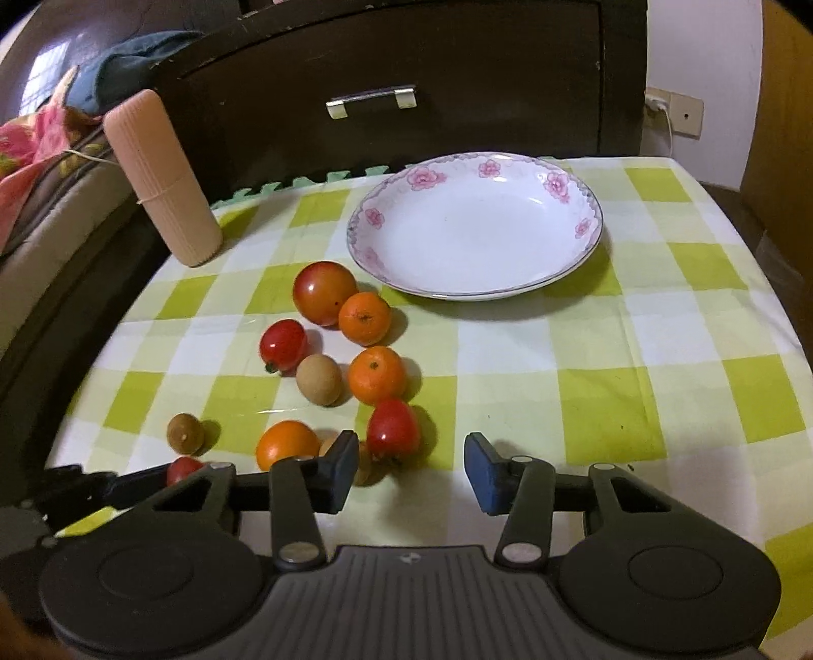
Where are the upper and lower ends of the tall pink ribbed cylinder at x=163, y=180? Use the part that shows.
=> x=127, y=99 and x=206, y=261
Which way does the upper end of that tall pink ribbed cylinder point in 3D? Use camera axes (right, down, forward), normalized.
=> x=-0.13, y=-0.65, z=-0.75
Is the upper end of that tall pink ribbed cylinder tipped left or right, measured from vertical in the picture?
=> left
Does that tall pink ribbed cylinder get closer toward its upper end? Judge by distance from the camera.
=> yes
